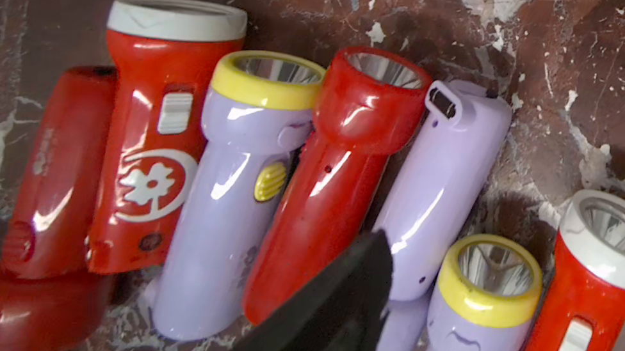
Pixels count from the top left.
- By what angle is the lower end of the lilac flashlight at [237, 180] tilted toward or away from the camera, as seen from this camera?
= 35 deg away from the camera
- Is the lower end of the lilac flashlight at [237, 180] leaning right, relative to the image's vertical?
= nope
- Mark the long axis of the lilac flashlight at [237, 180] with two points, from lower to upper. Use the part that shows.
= [184, 340] and [279, 53]
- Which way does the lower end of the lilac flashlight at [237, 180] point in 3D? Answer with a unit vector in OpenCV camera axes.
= x=-0.21, y=0.82, z=0.53
